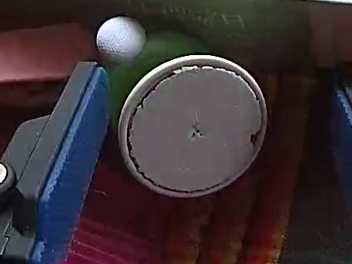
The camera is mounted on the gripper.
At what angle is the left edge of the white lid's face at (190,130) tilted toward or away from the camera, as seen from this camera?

Toward by 13°.

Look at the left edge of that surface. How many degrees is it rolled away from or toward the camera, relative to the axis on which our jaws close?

Toward by 14°.

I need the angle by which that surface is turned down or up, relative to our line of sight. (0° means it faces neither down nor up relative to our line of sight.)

Down by 22°.

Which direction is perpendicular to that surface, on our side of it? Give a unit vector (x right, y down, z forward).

(0.18, 0.37, -0.91)

